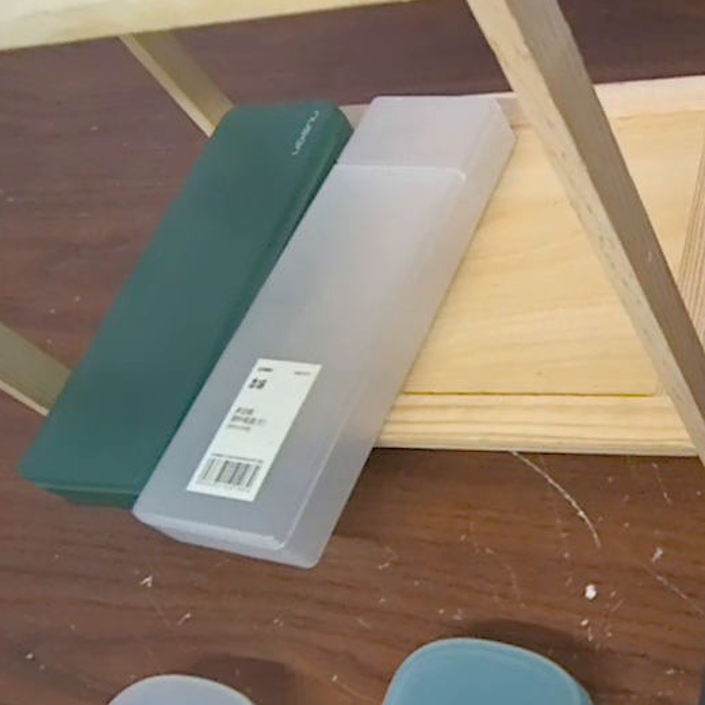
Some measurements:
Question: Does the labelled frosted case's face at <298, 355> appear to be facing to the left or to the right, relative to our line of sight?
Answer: to the left

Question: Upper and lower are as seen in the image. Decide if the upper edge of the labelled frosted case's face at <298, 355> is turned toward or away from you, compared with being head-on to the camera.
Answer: away from me

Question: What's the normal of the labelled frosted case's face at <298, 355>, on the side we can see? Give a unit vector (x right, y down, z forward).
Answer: [-0.48, -0.59, -0.65]

